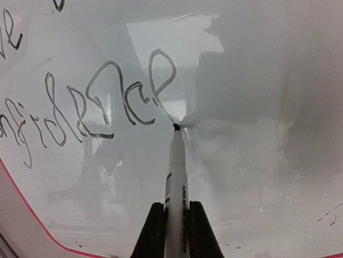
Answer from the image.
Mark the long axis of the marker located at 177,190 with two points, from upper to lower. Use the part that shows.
178,124 and 175,257
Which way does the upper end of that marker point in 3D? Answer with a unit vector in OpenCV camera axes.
x=0.03, y=-0.51, z=0.86
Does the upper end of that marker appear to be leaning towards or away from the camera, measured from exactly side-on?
away from the camera
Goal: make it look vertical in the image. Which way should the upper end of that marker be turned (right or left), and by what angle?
turn it 1 degree left
